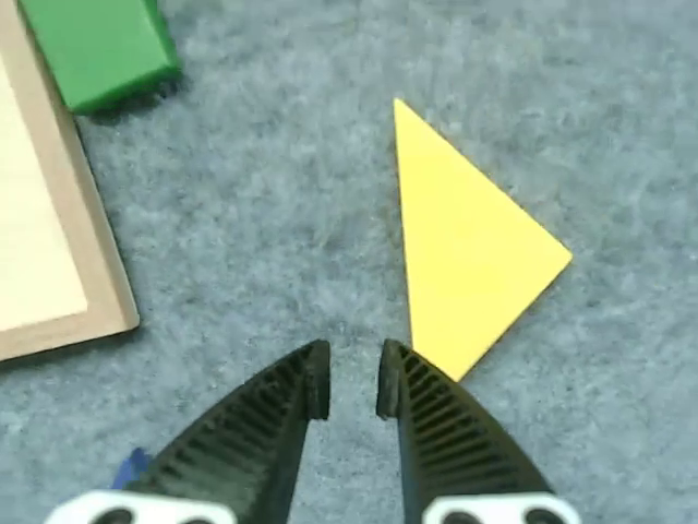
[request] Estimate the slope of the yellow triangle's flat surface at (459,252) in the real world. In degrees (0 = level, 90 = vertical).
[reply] 1 degree
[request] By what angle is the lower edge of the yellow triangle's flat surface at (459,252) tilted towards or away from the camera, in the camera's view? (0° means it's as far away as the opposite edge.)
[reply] 8 degrees away
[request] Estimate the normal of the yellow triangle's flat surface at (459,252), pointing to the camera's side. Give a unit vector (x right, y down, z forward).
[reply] x=-0.12, y=0.17, z=-0.98
